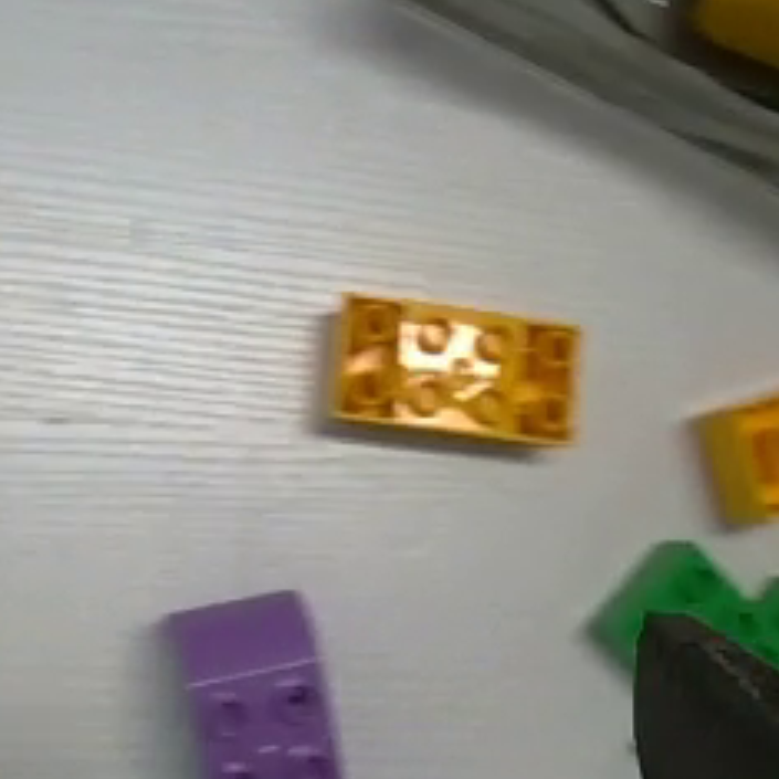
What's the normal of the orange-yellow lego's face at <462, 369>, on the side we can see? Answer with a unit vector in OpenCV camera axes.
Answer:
(0.26, -0.11, -0.96)
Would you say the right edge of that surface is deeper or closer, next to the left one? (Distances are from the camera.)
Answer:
Deeper.
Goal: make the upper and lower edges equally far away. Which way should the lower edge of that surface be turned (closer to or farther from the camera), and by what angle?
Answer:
Turn it 8° farther from the camera.
